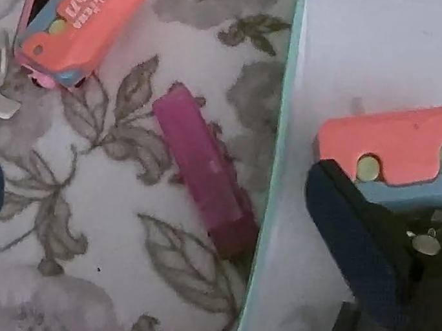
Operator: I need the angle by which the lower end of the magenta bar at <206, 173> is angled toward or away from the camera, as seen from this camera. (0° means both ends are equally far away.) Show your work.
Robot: Ends: lower <247, 257>; upper <164, 88>
Axis, upper to lower (right, down, forward): [0.44, 0.89, -0.12]
Result: toward the camera by 7°
